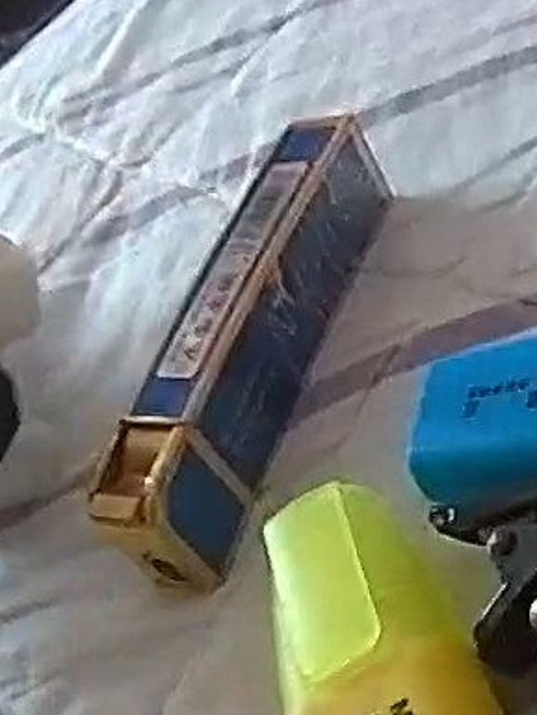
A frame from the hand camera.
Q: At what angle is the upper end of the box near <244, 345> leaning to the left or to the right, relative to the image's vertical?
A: 26 deg right
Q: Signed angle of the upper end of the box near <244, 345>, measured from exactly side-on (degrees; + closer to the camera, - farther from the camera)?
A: -30
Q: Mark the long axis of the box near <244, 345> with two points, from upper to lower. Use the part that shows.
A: <364, 123> and <146, 576>
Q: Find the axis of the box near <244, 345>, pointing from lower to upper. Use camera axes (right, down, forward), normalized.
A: x=0.40, y=-0.78, z=0.47
